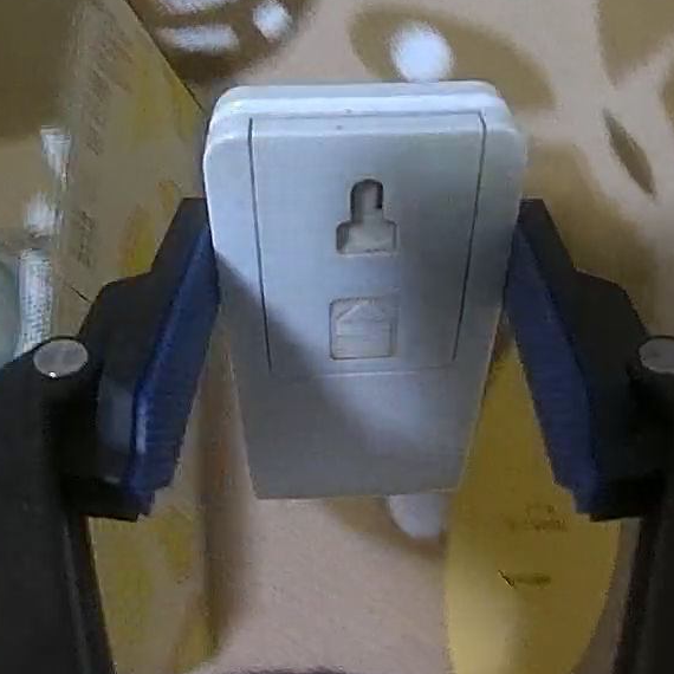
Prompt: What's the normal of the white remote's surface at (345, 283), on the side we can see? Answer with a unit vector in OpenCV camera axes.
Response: x=0.02, y=0.65, z=-0.76

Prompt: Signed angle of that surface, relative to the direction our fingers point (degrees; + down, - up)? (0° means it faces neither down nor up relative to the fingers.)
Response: 2

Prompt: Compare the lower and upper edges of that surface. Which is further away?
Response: the lower edge

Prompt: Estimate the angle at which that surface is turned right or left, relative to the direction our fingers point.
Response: right by 2°

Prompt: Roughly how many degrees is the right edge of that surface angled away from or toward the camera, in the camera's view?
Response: away from the camera by 2°

